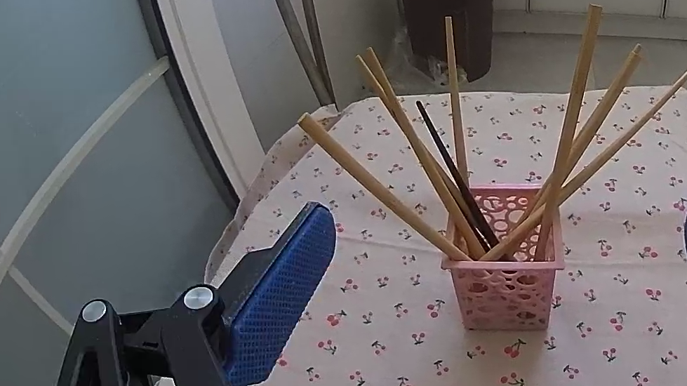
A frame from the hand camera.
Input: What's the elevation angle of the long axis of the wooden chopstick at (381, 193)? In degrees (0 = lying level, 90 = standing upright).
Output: 58°
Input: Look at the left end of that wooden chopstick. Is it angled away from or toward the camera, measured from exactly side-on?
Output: toward the camera
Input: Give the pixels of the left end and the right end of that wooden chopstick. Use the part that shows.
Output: (301, 116) and (467, 263)
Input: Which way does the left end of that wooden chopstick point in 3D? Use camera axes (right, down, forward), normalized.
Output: x=-0.71, y=-0.60, z=-0.37
